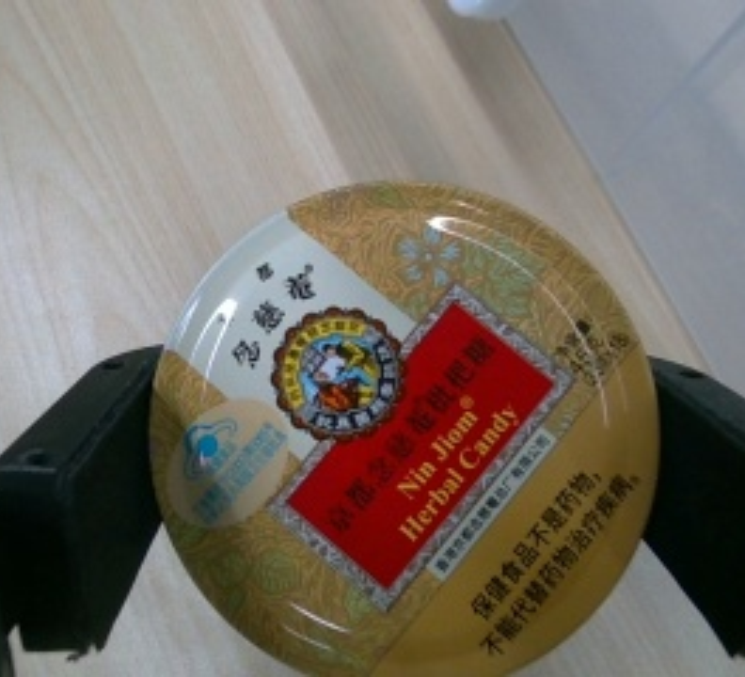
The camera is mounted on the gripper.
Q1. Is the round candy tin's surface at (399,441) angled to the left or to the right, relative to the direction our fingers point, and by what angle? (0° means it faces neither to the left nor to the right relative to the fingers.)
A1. Left by 2°

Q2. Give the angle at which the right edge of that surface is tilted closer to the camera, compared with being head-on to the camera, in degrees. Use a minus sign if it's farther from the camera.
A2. -5

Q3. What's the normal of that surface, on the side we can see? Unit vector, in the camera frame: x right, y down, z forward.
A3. x=0.04, y=-0.10, z=-0.99

